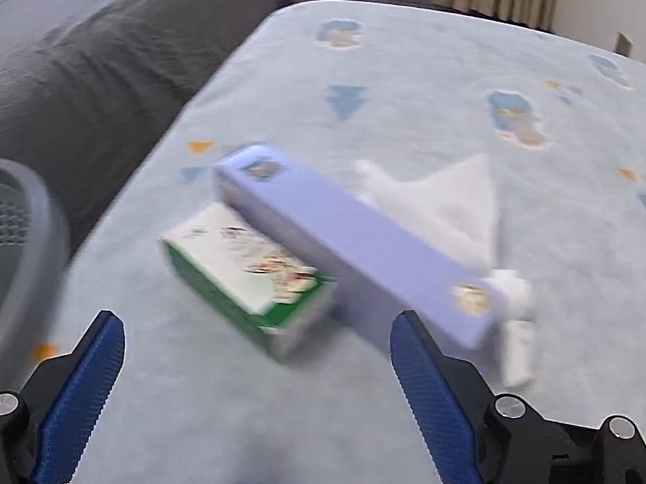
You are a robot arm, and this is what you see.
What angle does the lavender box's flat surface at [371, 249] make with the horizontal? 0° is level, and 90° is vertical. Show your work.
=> Normal (right, down, forward): x=0.03, y=-0.65, z=-0.76
Up: x=0.03, y=-0.63, z=-0.77
Result: 1°
